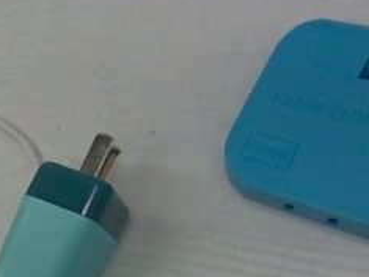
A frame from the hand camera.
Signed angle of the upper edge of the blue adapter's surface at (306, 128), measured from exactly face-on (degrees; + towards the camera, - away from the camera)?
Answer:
-21
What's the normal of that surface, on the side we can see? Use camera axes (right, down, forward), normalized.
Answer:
[-0.09, -0.35, -0.93]
